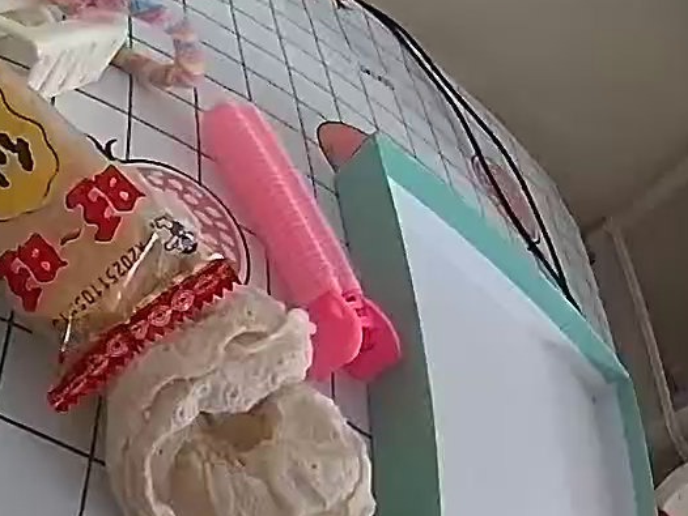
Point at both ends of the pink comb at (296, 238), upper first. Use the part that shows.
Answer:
(210, 103) and (367, 381)
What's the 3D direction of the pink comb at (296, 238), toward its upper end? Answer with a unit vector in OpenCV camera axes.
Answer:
[-0.44, -0.81, 0.39]
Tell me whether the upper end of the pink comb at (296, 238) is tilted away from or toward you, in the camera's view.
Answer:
away from me
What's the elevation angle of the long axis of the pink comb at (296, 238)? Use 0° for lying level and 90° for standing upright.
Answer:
3°
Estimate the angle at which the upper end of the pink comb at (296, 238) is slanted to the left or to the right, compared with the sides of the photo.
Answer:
29° to the left
